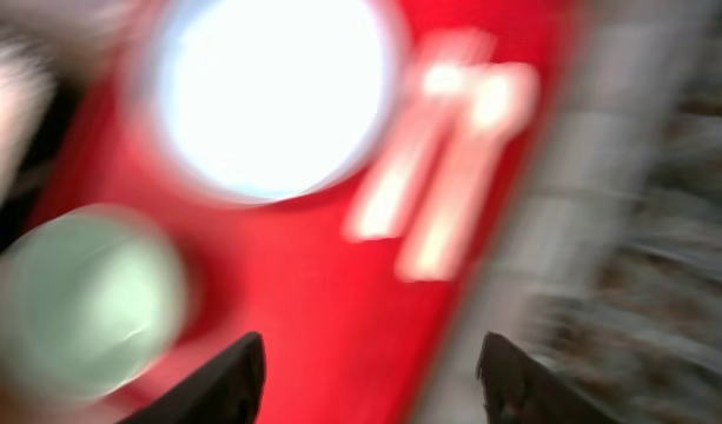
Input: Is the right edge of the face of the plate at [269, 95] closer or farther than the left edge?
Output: closer
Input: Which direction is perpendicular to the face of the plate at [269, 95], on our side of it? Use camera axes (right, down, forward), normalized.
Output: [-0.11, -0.05, -0.99]
